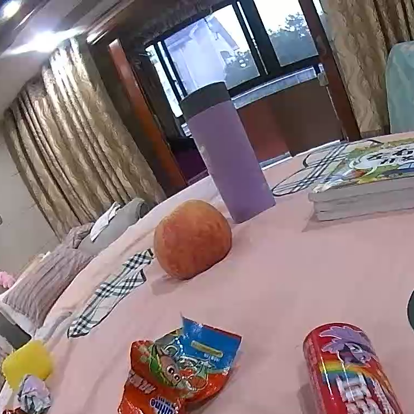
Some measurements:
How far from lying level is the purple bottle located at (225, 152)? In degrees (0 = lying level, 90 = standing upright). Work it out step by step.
Ends: upper (194, 91); lower (257, 214)
Axis, lower to upper (right, down, forward): x=-0.52, y=-0.85, z=-0.13
Up: x=-0.50, y=-0.85, z=-0.18
Result: 87 degrees
